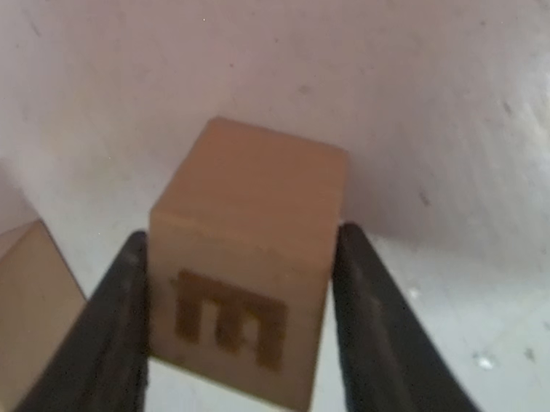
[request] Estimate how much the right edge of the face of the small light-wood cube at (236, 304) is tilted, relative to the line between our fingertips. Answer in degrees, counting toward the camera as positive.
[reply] 11
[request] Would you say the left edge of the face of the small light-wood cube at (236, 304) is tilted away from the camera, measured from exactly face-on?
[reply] Yes.
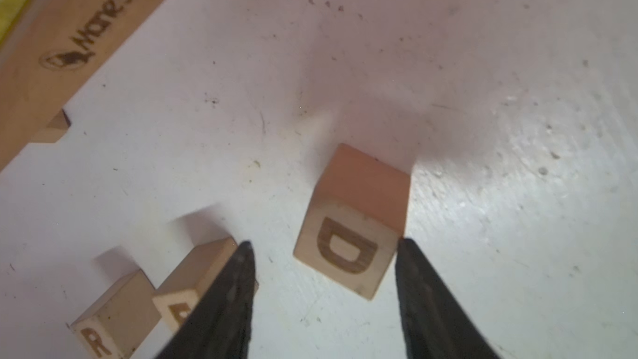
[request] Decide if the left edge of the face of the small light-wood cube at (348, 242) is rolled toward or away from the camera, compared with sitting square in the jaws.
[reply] Away from the camera.
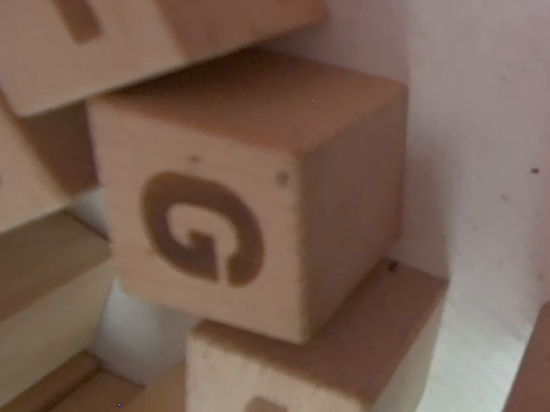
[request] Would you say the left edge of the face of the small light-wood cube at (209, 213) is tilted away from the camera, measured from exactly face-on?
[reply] Yes.
